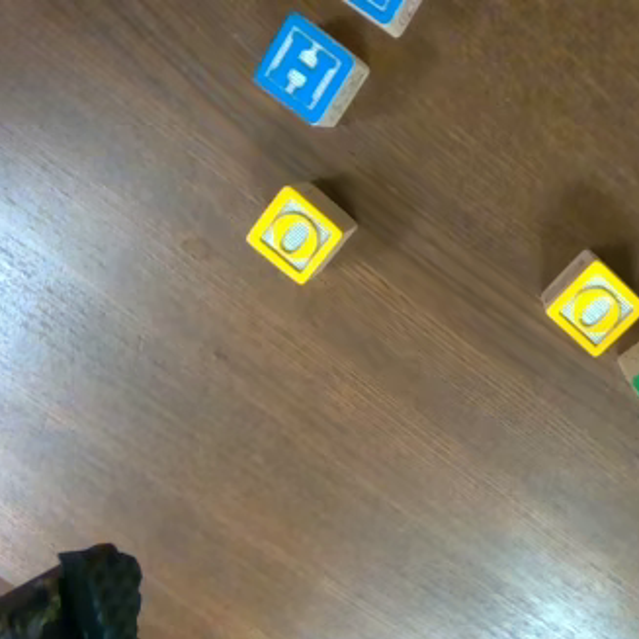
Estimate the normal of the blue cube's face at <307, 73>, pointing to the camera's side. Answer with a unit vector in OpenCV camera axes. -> (-0.26, 0.26, -0.93)
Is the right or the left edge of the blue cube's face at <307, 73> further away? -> The left edge.
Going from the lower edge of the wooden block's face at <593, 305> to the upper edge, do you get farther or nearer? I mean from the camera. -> Nearer.
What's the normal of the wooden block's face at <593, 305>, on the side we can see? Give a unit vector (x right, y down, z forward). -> (-0.28, 0.25, -0.93)
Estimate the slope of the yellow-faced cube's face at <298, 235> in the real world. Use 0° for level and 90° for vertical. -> 1 degree.
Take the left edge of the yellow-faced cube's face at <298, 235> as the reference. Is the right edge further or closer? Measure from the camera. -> Closer.
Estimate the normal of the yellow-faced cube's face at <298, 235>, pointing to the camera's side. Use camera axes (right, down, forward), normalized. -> (-0.29, 0.25, -0.92)
